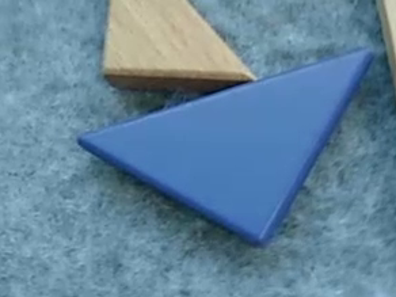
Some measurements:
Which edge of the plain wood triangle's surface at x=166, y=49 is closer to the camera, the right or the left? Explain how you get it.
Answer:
Normal (right, down, forward): x=-0.16, y=-0.33, z=-0.93
Result: right
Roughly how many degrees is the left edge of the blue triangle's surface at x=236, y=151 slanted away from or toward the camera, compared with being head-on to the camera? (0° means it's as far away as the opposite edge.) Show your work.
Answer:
Normal (right, down, forward): x=-0.19, y=-0.33, z=-0.93
Result: away by 8°
